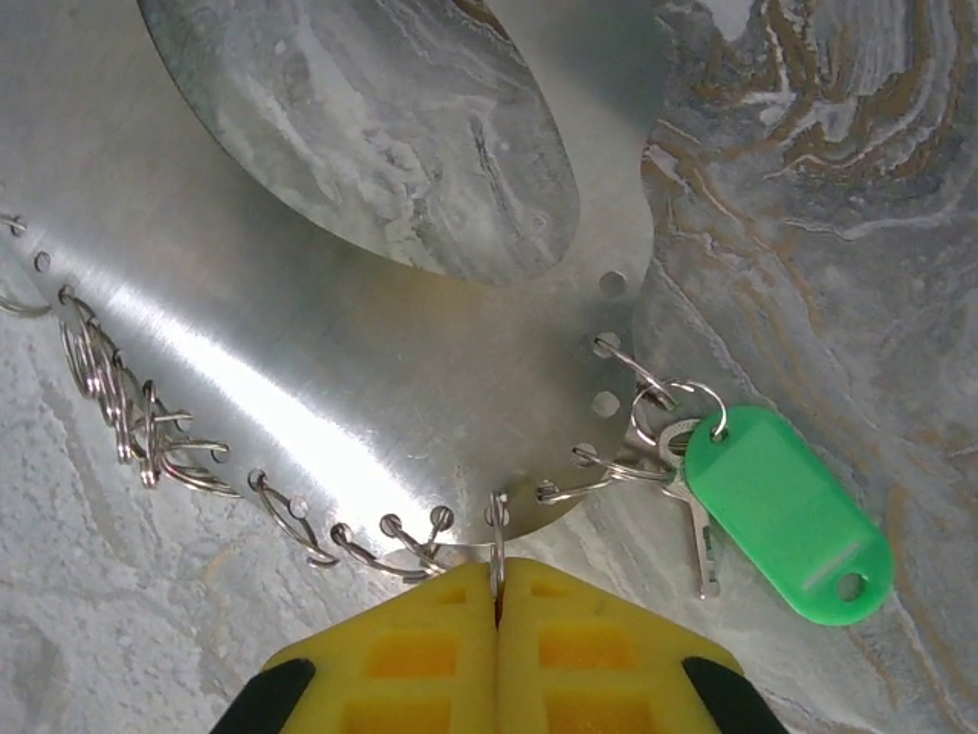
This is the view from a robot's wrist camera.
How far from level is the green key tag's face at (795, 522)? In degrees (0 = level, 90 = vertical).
3°.
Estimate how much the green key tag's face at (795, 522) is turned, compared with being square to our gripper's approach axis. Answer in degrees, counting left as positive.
5
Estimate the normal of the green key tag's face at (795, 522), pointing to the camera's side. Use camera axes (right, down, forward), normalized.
[-0.08, 0.01, -1.00]
